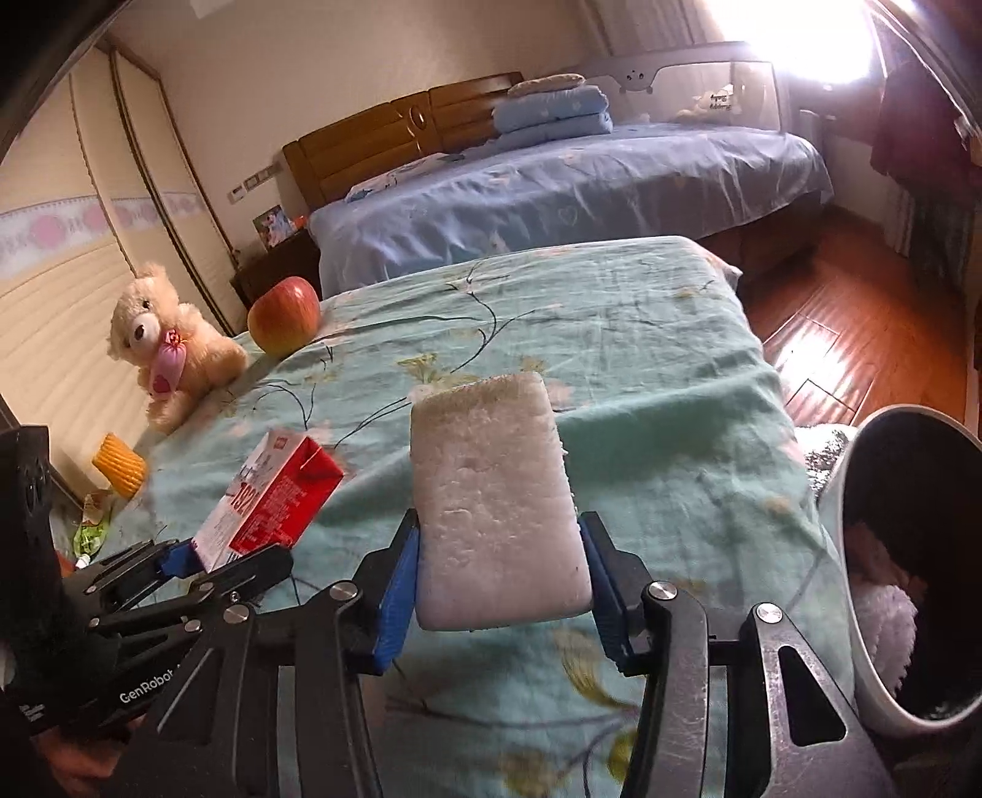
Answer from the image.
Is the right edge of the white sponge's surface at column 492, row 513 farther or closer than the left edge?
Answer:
closer
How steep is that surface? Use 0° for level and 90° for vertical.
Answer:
12°
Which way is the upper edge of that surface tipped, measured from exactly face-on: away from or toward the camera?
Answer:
away
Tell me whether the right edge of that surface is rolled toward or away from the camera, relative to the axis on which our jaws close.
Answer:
toward
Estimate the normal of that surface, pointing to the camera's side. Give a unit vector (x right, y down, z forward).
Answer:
x=-0.27, y=-0.56, z=-0.78
